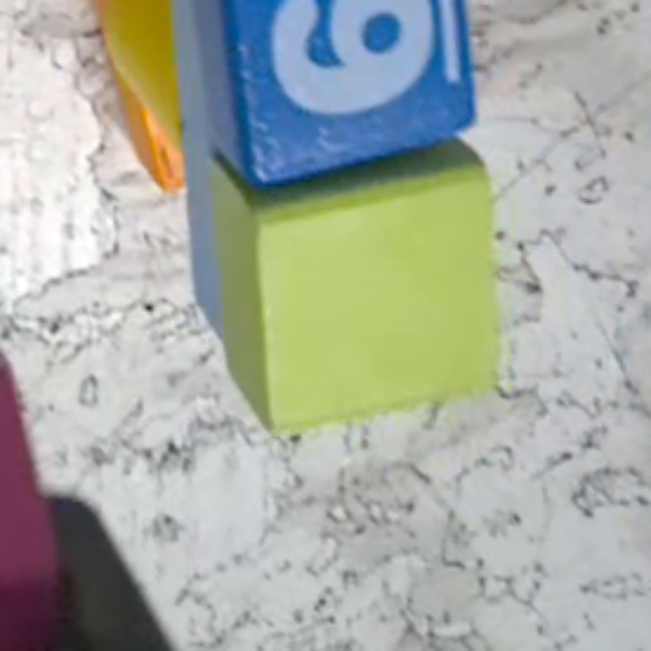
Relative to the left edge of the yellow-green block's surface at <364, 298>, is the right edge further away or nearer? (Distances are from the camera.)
Further away
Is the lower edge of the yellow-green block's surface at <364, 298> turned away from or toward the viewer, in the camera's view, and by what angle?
Away from the viewer by 33°
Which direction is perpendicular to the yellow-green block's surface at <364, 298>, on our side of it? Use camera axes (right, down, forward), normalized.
[0.41, 0.50, -0.76]
